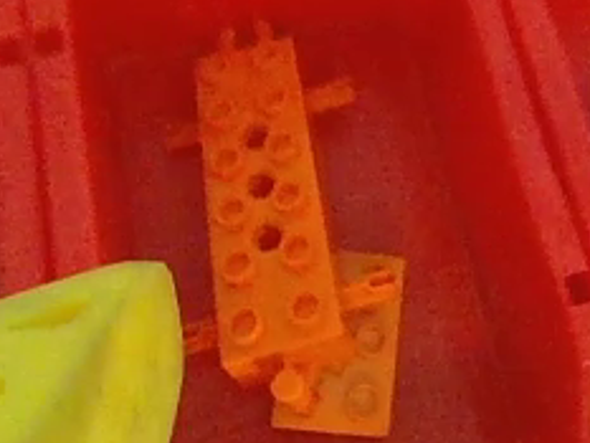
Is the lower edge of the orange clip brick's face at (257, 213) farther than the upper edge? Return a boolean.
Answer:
false
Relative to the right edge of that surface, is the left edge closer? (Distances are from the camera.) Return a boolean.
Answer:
false
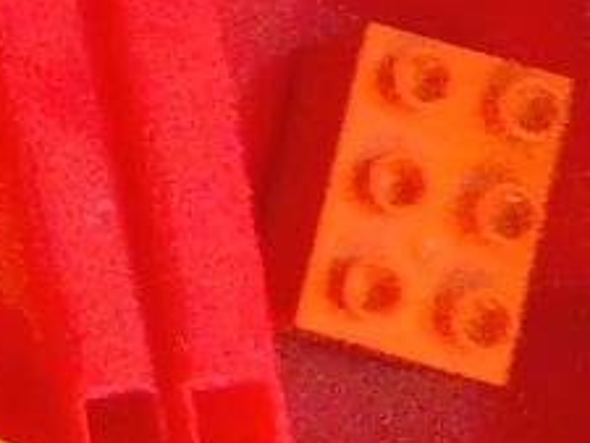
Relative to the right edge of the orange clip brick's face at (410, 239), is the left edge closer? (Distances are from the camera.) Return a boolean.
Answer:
true
